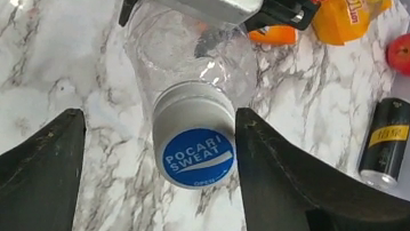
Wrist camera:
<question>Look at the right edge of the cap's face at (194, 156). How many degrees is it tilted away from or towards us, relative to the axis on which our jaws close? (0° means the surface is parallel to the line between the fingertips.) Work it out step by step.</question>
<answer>Normal (right, down, forward): x=0.01, y=0.59, z=-0.80
Line between the fingertips: x=1.00, y=-0.01, z=0.06
Result: Towards by 2°.</answer>
